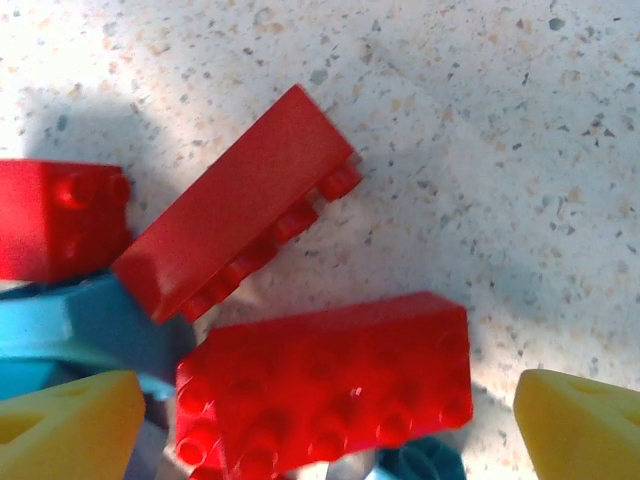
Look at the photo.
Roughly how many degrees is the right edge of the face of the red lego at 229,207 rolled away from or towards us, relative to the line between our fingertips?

8 degrees towards

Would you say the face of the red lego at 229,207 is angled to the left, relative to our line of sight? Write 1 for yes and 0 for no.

1

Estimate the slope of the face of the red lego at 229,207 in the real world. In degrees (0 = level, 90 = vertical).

2 degrees

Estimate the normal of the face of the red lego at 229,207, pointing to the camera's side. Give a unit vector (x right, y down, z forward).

x=-0.14, y=0.16, z=-0.98

